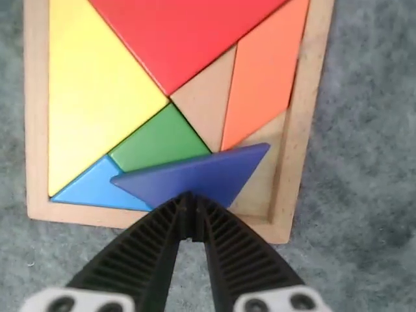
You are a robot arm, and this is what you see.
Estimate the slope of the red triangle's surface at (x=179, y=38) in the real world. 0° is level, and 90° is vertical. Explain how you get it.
Normal (right, down, forward): x=0.00, y=0.21, z=-0.98
Up: x=0.01, y=0.22, z=-0.98
Result: 1°
